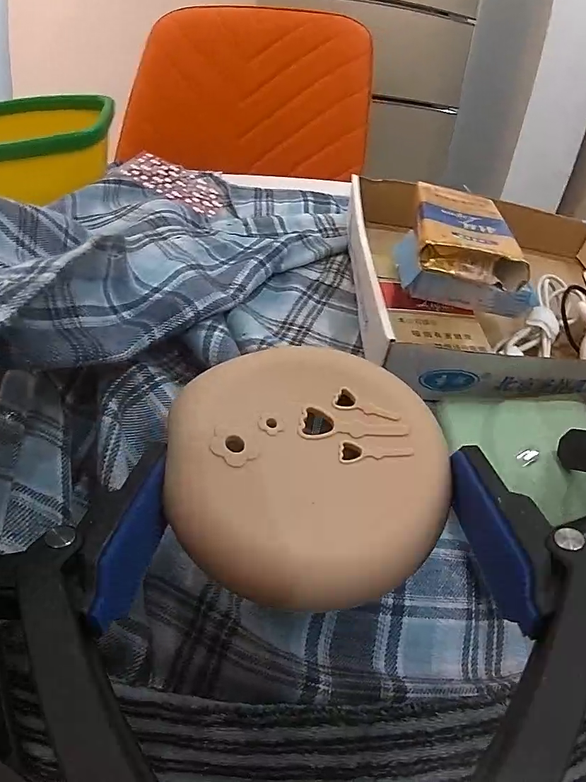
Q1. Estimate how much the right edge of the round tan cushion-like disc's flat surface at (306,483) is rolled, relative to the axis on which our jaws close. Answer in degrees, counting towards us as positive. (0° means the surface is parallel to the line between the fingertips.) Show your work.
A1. Normal (right, down, forward): (0.08, -0.64, -0.77)
Line between the fingertips: (1.00, 0.01, -0.03)
Result: -5

